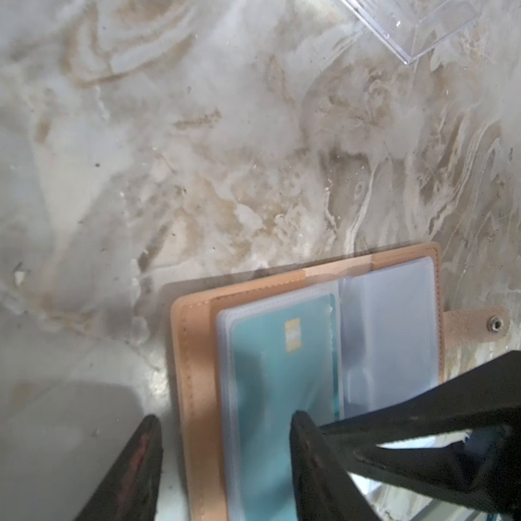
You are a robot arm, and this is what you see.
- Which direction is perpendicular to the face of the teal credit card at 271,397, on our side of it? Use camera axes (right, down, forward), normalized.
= [0.60, 0.06, -0.80]
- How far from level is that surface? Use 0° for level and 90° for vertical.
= 1°
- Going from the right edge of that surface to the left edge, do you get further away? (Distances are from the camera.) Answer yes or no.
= no
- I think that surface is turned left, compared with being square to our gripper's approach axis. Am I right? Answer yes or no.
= no
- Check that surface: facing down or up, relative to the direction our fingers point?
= up
